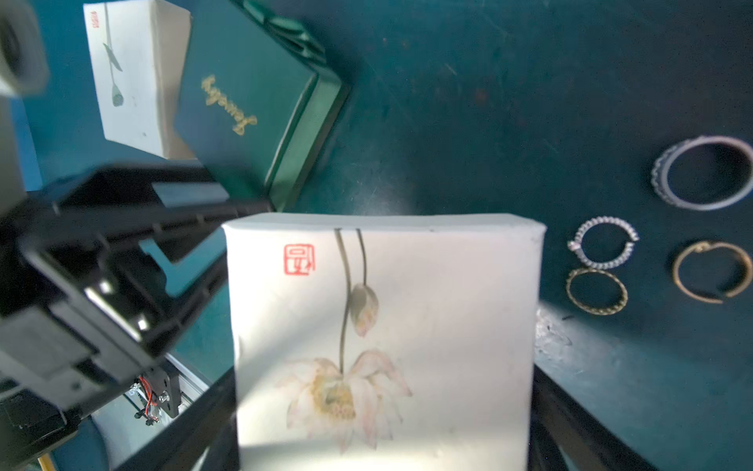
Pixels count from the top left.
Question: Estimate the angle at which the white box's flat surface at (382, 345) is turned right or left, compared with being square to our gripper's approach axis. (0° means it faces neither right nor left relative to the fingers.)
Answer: 0 degrees.

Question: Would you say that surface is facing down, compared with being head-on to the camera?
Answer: Yes.

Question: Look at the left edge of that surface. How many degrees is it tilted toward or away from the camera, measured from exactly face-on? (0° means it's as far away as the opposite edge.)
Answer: Toward by 1 degree.

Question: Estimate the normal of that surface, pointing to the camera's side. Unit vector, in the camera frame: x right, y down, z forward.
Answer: x=0.00, y=0.09, z=-1.00

